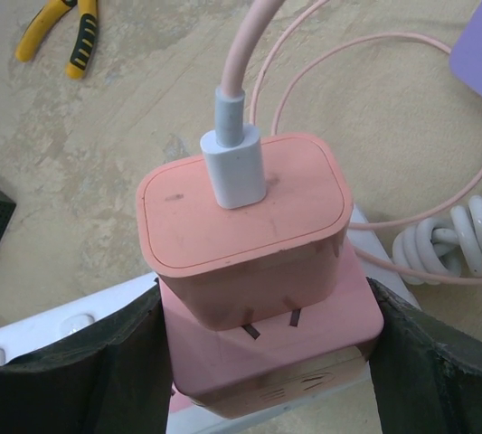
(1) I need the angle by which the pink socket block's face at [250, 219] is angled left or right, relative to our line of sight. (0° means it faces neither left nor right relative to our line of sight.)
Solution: left by 8 degrees
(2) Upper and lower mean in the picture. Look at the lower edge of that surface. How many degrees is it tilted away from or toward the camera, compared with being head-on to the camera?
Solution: toward the camera by 29 degrees
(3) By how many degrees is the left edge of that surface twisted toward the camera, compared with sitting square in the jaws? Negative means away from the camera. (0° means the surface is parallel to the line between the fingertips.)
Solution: -3
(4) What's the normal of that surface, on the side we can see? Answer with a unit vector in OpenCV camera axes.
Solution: (-0.14, -0.48, -0.87)
